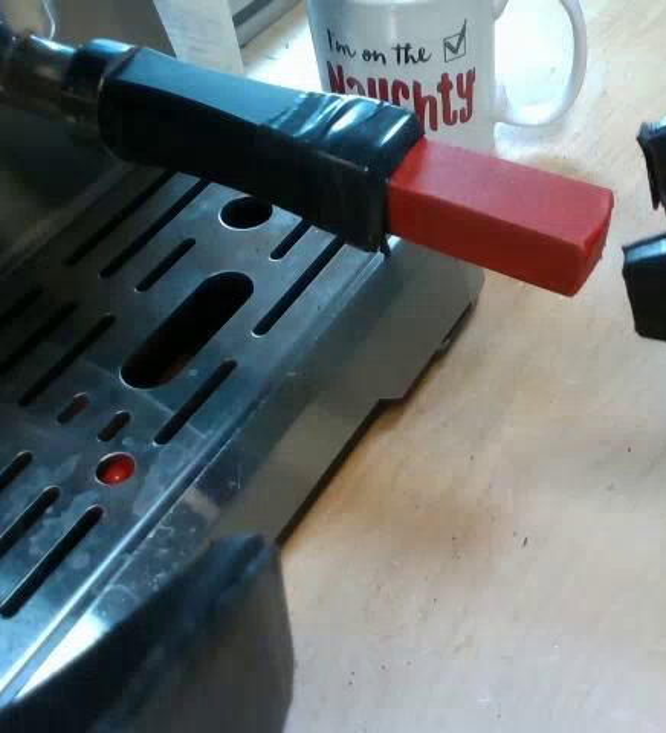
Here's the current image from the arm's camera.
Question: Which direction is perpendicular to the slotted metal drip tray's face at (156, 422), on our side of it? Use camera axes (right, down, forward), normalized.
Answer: (-0.14, -0.66, -0.74)

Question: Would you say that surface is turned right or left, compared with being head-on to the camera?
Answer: Left.

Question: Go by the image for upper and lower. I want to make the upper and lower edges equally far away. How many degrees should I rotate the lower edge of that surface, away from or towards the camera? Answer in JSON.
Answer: {"turn": "away", "degrees": 40}

